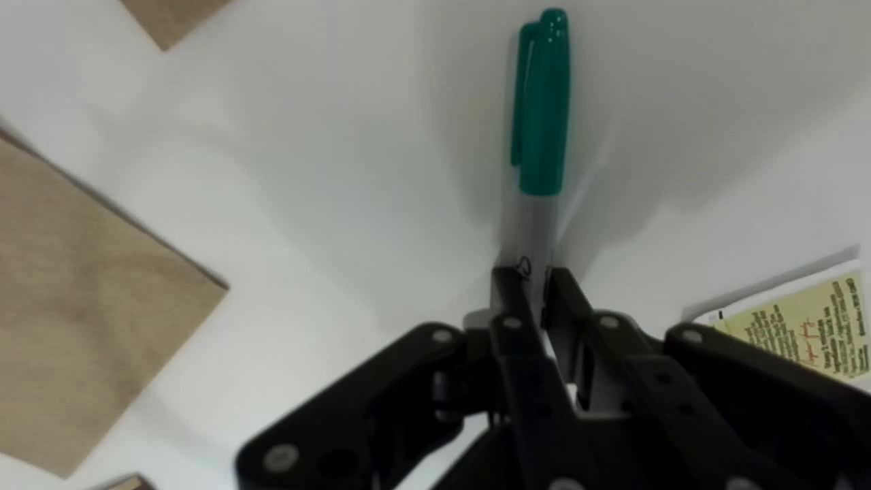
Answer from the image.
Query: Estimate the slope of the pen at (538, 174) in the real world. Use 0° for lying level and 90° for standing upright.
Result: 1°
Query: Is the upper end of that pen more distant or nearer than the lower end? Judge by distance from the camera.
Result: Nearer
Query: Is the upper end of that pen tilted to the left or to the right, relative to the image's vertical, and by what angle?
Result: 2° to the right
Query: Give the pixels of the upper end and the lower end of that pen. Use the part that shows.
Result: (545, 9) and (533, 325)
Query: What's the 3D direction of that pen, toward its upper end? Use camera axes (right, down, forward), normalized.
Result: [-0.05, -0.92, -0.40]
